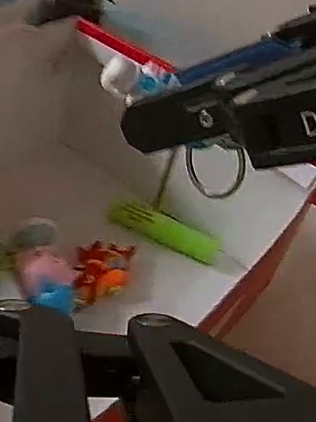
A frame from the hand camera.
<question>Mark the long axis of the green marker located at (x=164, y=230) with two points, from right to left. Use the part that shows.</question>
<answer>(x=218, y=255) and (x=111, y=205)</answer>
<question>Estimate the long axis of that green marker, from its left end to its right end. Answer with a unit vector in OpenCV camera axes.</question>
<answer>(0.91, 0.41, -0.04)</answer>
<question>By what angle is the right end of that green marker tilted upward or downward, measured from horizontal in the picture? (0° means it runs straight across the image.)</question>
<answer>down by 25°</answer>
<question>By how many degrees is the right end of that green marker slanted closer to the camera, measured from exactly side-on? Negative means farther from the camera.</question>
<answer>1</answer>
